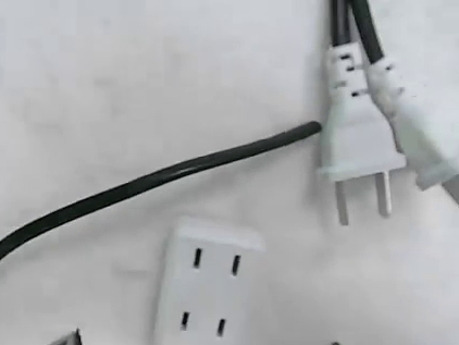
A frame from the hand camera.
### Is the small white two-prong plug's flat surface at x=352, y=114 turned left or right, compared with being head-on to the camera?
Right.

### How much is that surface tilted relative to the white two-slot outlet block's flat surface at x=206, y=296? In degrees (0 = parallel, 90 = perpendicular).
1 degree.

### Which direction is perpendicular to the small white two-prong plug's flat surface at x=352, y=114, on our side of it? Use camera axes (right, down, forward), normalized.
(0.21, 0.21, -0.96)

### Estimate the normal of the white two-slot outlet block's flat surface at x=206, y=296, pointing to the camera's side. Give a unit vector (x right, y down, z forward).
(0.22, 0.22, -0.95)

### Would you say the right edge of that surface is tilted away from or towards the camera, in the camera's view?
Away.

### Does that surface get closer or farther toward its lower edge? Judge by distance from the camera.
Farther.

